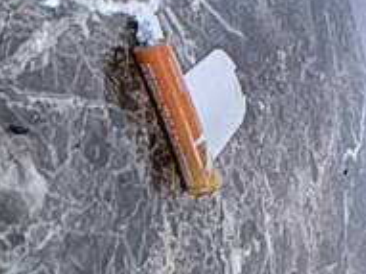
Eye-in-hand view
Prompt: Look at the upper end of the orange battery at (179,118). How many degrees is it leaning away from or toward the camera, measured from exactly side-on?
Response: Toward the camera by 16 deg.

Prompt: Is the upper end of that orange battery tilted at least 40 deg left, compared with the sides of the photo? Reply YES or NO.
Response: NO

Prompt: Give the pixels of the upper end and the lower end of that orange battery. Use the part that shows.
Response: (151,42) and (204,194)

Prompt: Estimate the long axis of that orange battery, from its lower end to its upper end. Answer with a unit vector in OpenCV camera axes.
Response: (-0.28, -0.92, -0.29)

